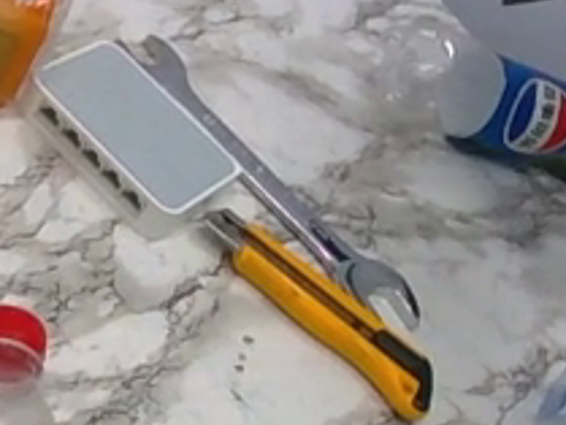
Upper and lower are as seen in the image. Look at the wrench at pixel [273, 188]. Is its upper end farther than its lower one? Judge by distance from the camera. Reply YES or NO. YES
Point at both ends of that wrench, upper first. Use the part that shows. [138, 48] and [410, 331]
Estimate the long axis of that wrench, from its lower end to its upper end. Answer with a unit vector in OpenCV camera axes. x=-0.68, y=-0.72, z=0.13
